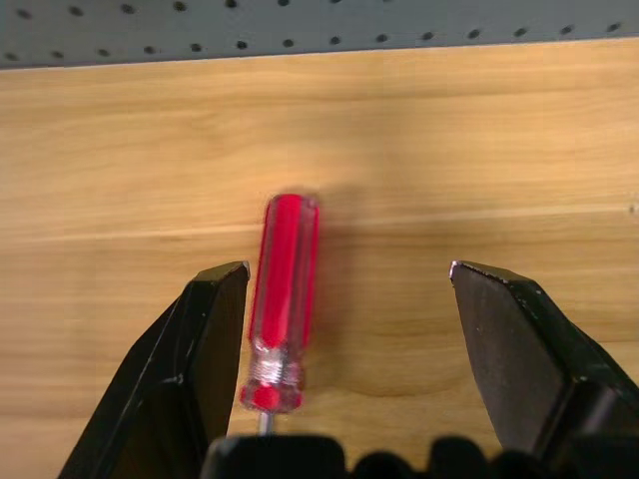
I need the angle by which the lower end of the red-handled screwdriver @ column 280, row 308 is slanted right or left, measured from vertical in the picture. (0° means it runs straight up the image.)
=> left by 6°
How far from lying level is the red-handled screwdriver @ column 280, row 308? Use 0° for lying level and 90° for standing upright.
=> 5°
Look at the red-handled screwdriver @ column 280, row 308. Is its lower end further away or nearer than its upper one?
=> nearer
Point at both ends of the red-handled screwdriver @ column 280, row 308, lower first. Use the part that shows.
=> column 267, row 433 and column 293, row 194
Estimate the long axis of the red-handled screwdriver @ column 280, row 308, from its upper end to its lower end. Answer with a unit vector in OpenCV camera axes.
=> (-0.07, 0.90, -0.43)
